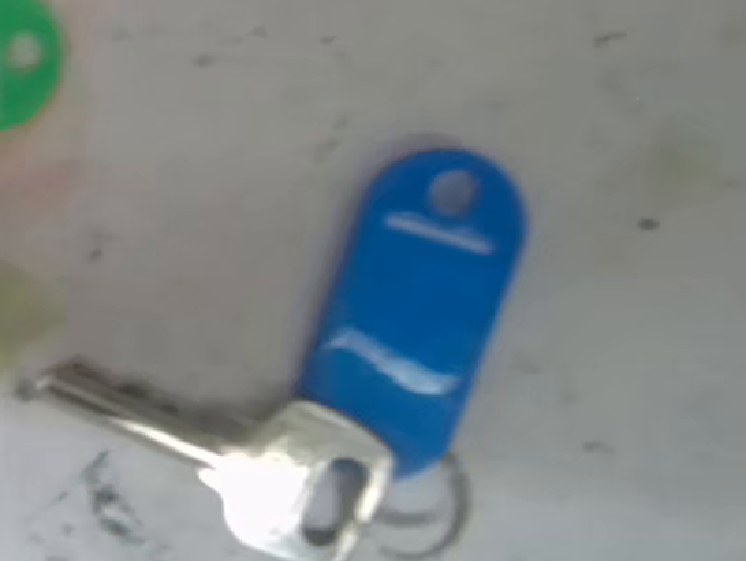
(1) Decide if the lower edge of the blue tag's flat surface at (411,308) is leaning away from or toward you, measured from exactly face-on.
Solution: Away from me
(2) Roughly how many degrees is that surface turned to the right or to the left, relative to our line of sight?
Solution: To the right by 13°
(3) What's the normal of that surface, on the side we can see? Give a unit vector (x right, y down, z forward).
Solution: (0.19, 0.18, -0.97)
